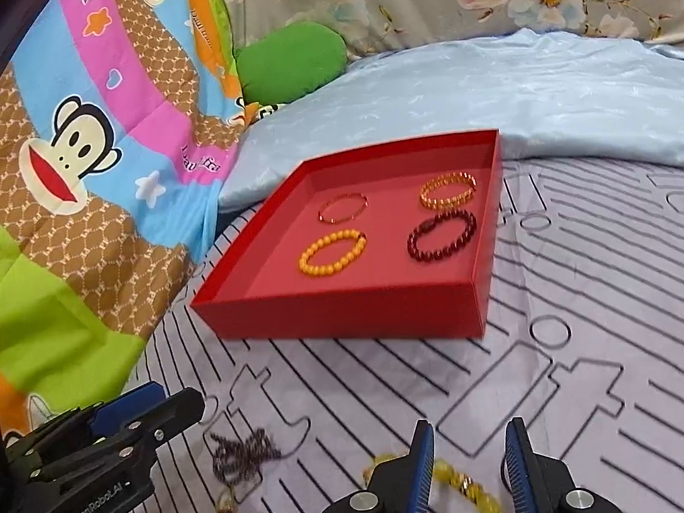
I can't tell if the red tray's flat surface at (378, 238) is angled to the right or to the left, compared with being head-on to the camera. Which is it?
Left.
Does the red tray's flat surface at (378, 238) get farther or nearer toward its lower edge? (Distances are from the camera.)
Nearer.
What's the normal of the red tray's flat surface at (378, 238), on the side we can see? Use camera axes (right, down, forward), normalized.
x=-0.39, y=-0.74, z=-0.54
